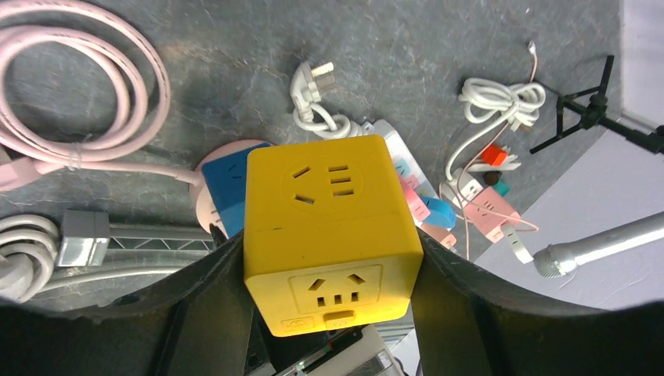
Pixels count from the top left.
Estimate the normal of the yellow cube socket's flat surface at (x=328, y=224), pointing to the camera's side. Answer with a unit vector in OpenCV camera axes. [-0.06, -0.57, -0.82]
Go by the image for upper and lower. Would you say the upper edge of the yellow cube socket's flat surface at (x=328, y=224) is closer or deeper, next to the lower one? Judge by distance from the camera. Deeper
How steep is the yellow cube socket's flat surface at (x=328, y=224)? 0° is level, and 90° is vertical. 82 degrees
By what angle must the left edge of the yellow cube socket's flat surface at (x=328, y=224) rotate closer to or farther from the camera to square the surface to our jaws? Turn it 3 degrees closer to the camera
